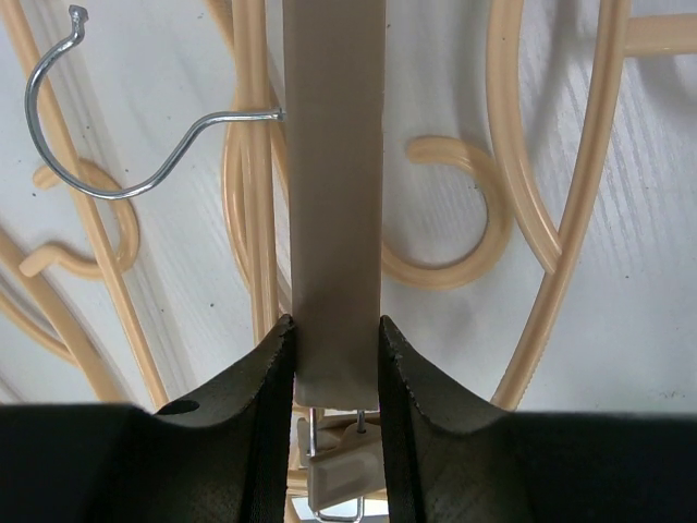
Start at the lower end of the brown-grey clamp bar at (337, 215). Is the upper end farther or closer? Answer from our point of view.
Closer
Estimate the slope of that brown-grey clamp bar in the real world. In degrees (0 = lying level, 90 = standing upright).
8°
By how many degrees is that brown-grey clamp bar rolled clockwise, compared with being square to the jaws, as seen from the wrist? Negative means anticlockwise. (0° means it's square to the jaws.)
0
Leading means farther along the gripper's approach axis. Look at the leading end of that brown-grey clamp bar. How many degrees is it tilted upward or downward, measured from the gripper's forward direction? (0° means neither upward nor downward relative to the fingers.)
55° up
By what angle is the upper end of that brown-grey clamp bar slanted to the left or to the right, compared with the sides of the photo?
0°
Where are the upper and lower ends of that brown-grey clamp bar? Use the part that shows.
(336, 0) and (337, 409)
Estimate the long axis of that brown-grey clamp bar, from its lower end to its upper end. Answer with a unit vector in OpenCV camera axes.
x=0.01, y=-0.97, z=-0.26
